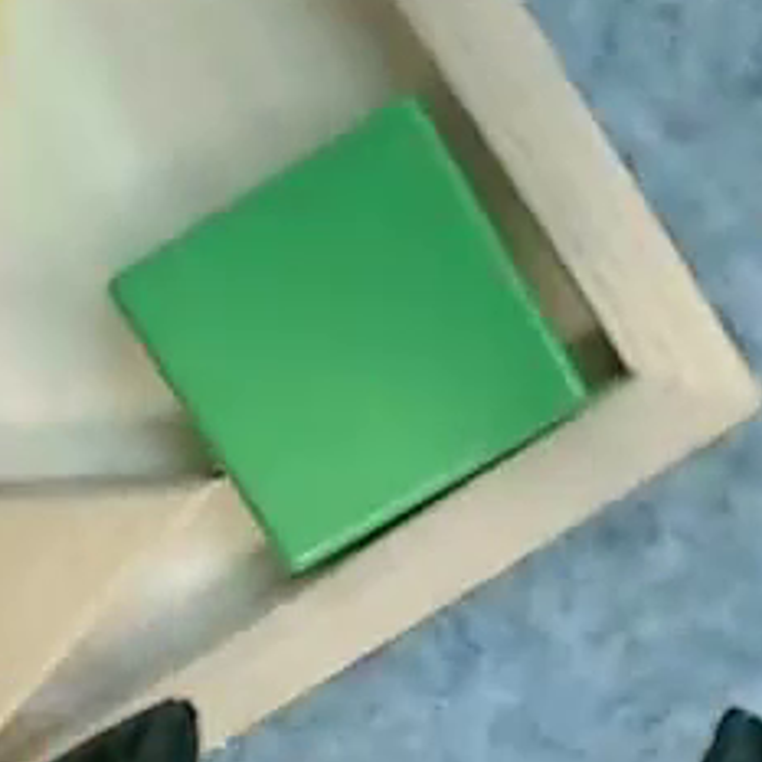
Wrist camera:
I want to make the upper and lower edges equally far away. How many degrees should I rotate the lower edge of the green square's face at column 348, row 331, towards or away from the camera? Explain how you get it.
Normal (right, down, forward): x=0.06, y=0.14, z=-0.99
Result: turn it towards the camera by 6 degrees
